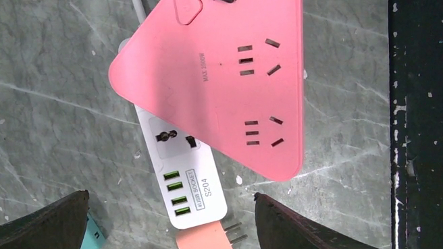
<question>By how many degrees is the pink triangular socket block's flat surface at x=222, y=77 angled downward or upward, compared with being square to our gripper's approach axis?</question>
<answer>upward by 27 deg</answer>
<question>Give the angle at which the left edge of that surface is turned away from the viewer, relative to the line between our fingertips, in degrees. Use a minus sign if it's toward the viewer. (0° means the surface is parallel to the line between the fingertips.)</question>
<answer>14</answer>
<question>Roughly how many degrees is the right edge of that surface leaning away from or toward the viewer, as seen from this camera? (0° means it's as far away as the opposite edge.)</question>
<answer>toward the viewer by 7 deg</answer>
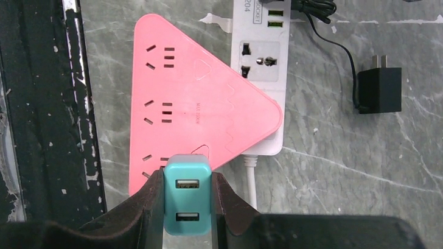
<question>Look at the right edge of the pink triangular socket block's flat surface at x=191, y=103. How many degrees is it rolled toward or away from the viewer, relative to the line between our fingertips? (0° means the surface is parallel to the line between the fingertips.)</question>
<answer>toward the viewer by 1 deg</answer>
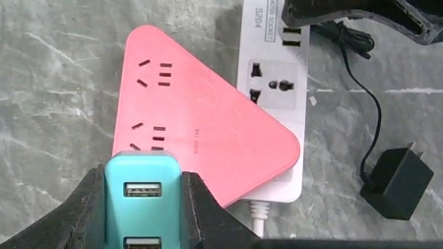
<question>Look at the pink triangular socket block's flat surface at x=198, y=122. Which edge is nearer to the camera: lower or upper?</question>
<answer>the lower edge</answer>
